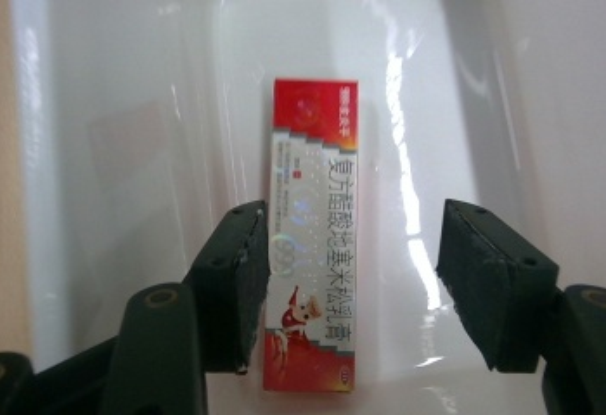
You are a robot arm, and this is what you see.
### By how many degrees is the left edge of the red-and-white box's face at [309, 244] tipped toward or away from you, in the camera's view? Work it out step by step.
Normal (right, down, forward): (-0.03, -0.10, -0.99)
Result: Away by 1 deg.

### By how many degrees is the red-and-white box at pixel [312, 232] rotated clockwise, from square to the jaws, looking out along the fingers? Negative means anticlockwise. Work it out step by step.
Ends: upper [318, 81]; lower [307, 391]
Axis, lower to upper (right, down, forward): (0.04, -0.99, 0.10)
Fingers: (0.05, -0.31, 0.95)
Result: 2

